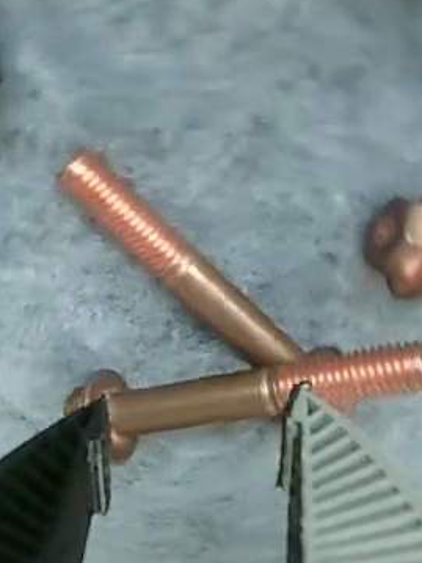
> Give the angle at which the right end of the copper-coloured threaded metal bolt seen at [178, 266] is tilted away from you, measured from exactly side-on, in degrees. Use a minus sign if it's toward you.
9
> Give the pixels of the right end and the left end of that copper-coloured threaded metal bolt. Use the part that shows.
[289, 368] and [66, 163]
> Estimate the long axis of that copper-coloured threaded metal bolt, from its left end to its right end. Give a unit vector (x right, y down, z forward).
x=0.72, y=0.67, z=0.20
